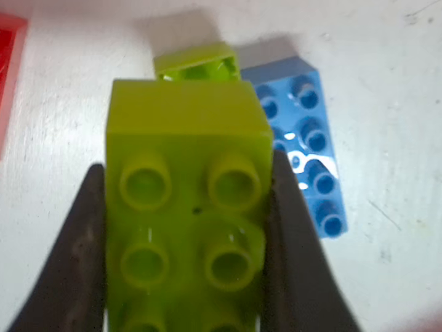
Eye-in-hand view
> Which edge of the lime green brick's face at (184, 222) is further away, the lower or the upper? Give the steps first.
Normal (right, down, forward): [0.17, 0.46, -0.87]
Result: lower
